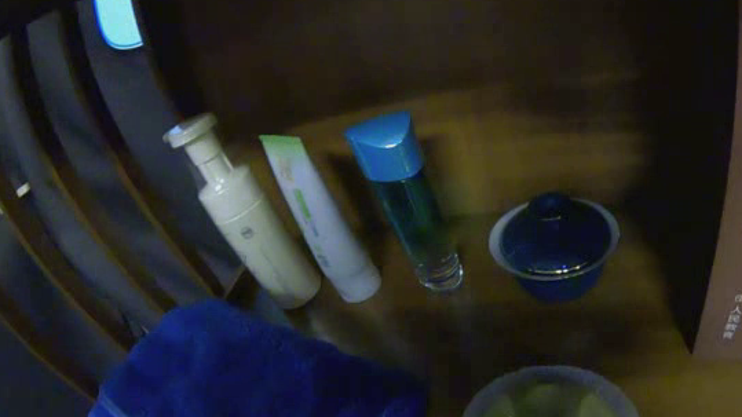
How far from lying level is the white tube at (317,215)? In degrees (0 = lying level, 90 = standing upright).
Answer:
83 degrees.
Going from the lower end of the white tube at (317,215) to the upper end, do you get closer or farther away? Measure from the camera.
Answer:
Closer.
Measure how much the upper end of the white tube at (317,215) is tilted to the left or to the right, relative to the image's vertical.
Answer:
To the left by 29 degrees.
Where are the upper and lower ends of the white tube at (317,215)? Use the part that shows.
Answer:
(273,130) and (368,298)
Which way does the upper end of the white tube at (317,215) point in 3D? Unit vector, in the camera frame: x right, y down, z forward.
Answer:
(-0.38, -0.84, -0.39)
